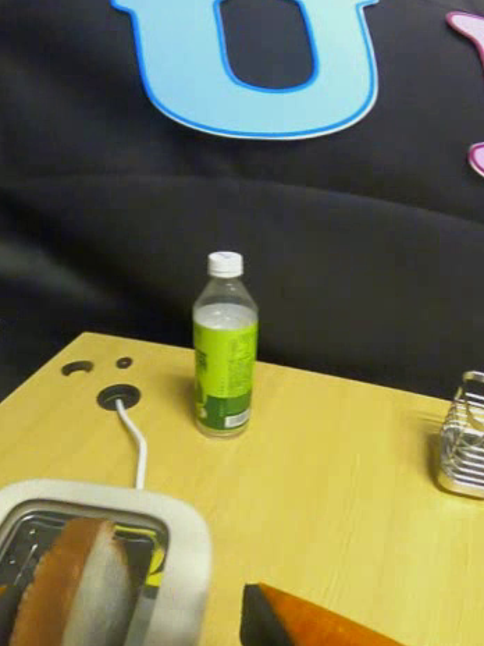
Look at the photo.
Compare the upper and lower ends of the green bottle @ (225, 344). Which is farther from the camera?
lower
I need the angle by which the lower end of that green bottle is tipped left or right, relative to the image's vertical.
0 degrees
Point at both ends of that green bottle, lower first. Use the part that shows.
(223, 436) and (224, 252)
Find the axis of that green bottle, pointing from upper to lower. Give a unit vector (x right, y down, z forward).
(-0.02, 0.96, 0.28)
